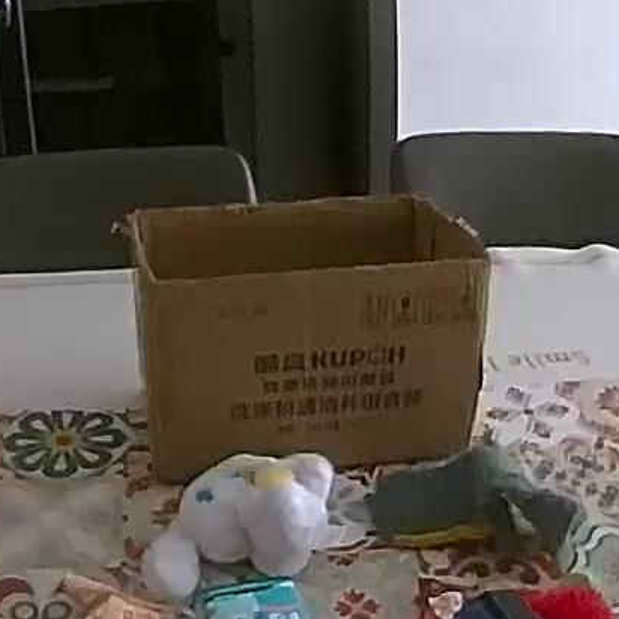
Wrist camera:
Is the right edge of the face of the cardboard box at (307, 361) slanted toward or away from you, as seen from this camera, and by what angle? 15 deg away
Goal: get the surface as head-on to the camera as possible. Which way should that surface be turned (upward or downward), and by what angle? Turn it 29 deg up
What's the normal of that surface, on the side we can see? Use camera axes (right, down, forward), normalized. (0.23, 0.42, -0.88)
